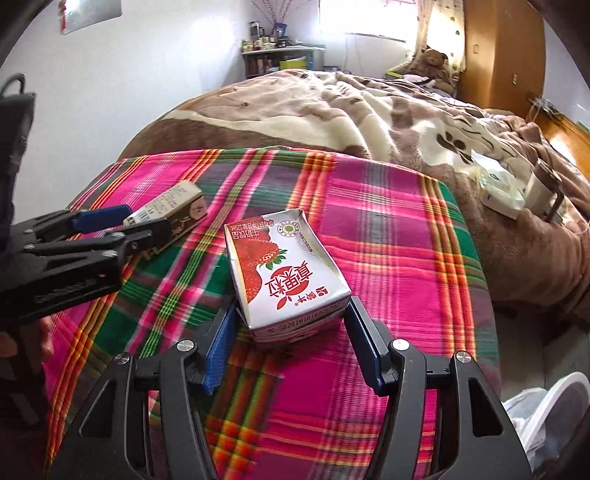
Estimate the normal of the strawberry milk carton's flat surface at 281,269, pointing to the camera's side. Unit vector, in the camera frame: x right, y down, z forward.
[-0.01, -0.75, -0.66]
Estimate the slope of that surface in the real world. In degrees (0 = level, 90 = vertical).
7 deg
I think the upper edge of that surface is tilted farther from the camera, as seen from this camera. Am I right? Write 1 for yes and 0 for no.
1
